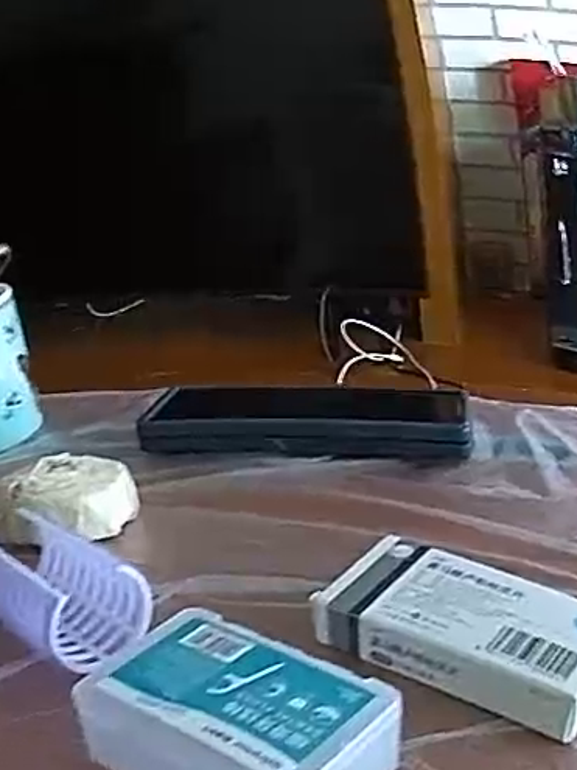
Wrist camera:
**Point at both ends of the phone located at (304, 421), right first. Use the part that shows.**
(471, 431) and (136, 419)

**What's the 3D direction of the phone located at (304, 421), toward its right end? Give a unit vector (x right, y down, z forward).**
x=0.98, y=-0.01, z=-0.21

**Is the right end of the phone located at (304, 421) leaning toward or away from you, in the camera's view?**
Toward me

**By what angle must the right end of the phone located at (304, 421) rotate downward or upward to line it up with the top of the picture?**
Turn it upward by 2°

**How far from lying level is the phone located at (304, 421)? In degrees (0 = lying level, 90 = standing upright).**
0°

